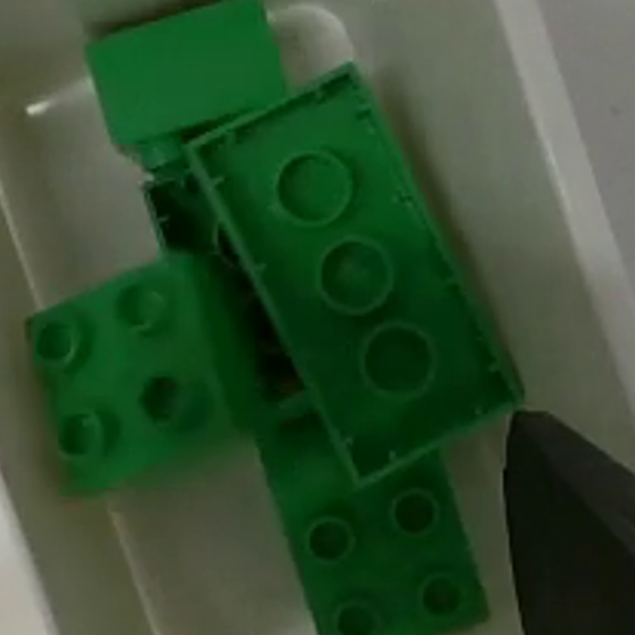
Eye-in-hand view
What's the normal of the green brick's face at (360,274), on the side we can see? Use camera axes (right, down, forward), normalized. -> (0.11, 0.01, -0.99)
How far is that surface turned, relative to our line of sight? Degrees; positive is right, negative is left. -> 8
